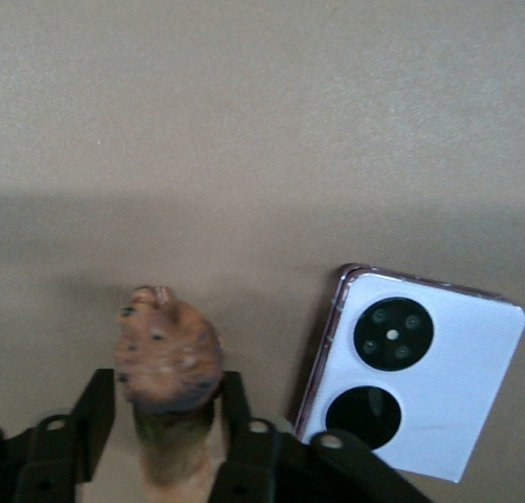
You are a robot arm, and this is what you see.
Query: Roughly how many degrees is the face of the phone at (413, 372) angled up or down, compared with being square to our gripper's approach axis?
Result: 6 degrees down
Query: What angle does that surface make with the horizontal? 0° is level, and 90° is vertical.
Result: 3 degrees
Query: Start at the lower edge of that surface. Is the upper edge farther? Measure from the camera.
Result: no
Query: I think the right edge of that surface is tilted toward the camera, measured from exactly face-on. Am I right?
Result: no
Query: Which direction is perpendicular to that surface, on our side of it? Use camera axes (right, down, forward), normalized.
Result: (0.15, 0.18, -0.97)
